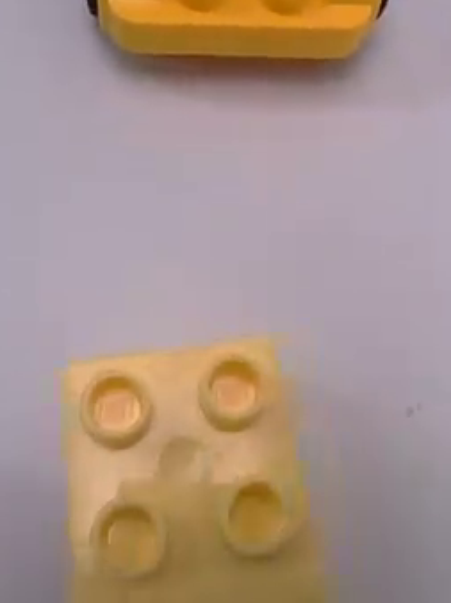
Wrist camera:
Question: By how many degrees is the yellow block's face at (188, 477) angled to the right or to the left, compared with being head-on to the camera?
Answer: 3 deg right

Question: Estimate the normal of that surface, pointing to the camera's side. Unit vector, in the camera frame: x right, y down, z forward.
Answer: (0.10, -0.33, -0.94)

